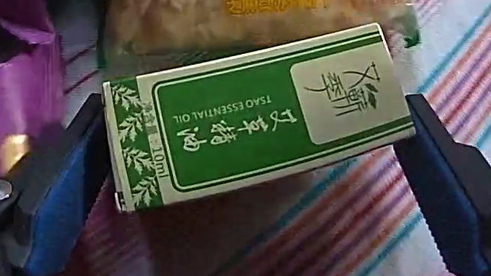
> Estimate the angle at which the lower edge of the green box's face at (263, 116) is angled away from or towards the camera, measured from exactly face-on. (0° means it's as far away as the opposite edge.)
11° towards
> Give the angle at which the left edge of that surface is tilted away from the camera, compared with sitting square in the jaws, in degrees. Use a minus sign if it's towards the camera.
-4
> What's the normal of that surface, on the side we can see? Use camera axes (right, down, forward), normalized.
[0.06, -0.14, -0.99]
